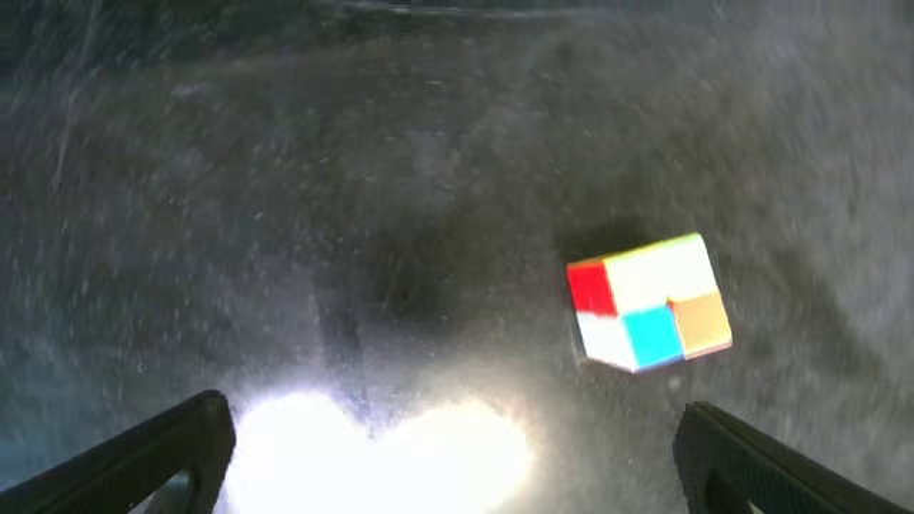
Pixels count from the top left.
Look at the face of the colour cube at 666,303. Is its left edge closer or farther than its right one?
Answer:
Closer.
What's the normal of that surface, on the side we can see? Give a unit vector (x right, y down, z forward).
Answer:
(0.13, -0.13, -0.98)
